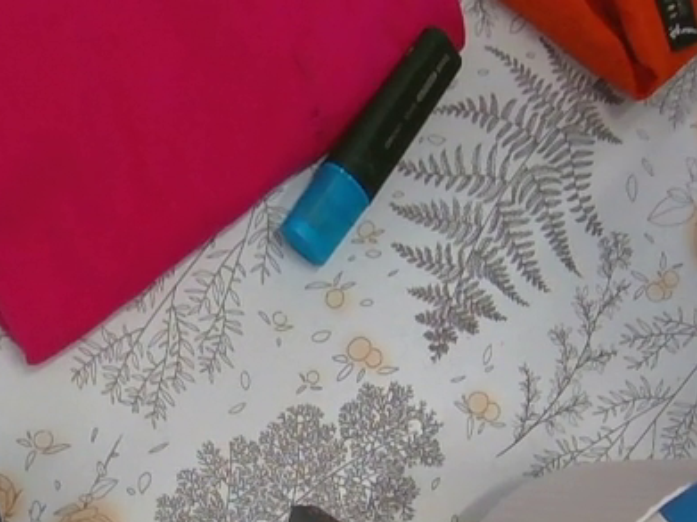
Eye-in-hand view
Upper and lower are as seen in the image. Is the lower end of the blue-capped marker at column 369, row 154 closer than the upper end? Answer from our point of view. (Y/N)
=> Y
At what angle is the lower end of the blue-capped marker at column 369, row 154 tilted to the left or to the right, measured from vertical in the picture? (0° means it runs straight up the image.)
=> 36° left
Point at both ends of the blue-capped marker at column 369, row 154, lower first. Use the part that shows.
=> column 297, row 254 and column 452, row 38
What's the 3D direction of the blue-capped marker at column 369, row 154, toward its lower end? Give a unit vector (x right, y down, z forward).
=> [-0.53, 0.76, -0.37]
